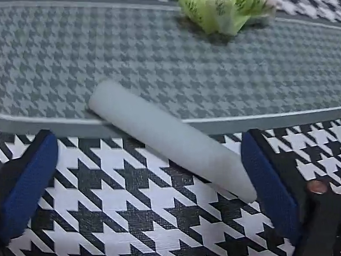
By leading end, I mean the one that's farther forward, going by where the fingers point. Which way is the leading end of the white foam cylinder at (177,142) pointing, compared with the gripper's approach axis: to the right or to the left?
To the left

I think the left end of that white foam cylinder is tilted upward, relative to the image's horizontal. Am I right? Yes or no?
Yes

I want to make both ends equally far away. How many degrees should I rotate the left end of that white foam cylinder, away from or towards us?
0°

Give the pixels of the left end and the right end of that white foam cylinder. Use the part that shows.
(95,88) and (261,191)

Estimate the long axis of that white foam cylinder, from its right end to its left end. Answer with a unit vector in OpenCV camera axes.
x=-0.84, y=-0.54, z=0.05

